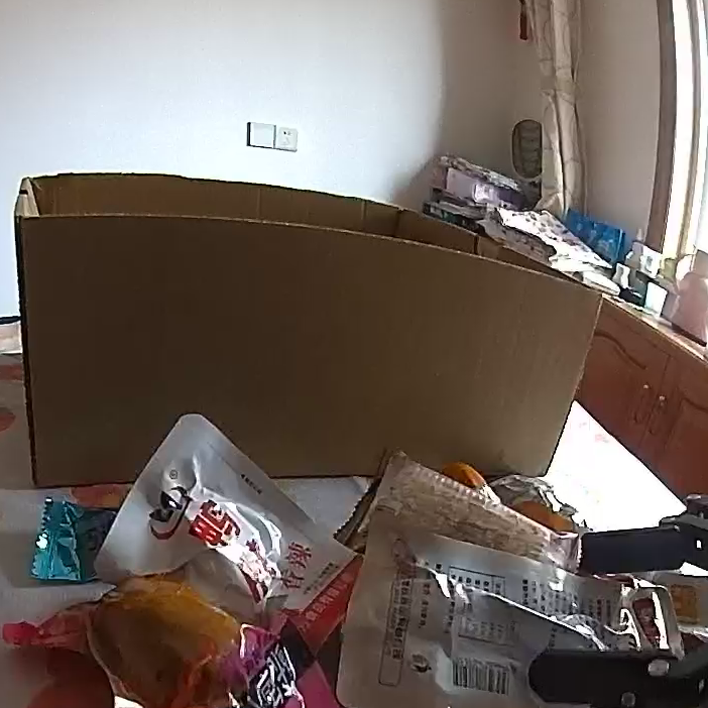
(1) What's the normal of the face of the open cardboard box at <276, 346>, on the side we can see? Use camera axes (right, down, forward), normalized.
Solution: [0.43, 0.40, -0.81]
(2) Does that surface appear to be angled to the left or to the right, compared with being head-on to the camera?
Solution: To the right
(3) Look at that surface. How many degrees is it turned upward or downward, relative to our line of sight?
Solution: Downward by 24 degrees
